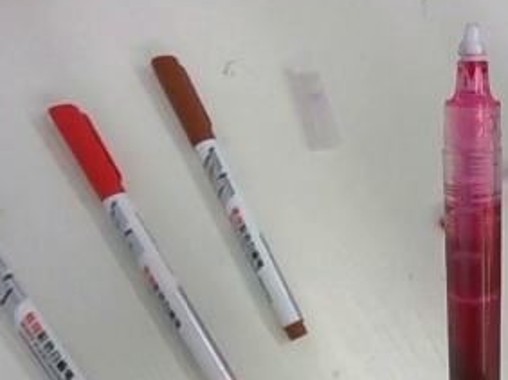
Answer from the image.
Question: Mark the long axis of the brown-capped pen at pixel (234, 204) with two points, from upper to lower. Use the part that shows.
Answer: (163, 54) and (298, 338)

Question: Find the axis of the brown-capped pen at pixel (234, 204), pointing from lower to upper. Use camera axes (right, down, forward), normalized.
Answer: [-0.39, -0.90, 0.20]

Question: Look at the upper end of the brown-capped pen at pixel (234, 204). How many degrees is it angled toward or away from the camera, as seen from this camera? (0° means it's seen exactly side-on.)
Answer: Away from the camera by 11°

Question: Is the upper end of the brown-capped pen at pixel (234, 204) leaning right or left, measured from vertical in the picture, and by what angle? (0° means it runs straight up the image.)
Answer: Left by 25°

